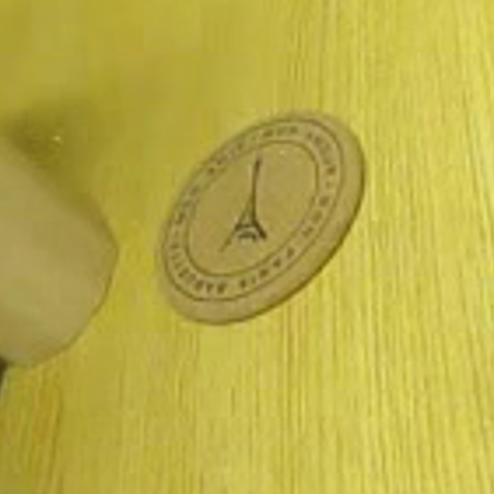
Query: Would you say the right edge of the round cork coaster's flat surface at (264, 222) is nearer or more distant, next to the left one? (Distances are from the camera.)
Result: Nearer.
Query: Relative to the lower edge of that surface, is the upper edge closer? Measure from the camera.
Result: No.
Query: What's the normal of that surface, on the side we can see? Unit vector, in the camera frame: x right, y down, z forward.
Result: [-0.62, -0.49, -0.61]
